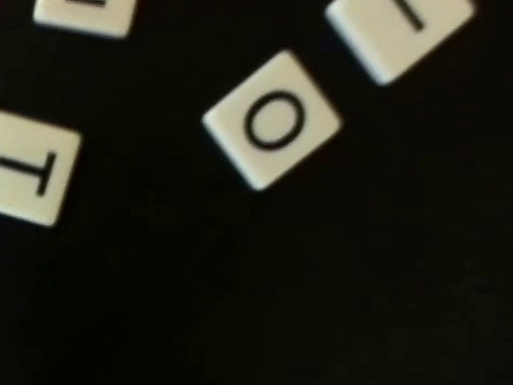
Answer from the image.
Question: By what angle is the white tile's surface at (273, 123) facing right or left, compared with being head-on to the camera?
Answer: Right by 17 degrees.

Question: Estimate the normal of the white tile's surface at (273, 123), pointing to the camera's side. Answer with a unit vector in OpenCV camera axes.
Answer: [0.27, 0.01, -0.96]

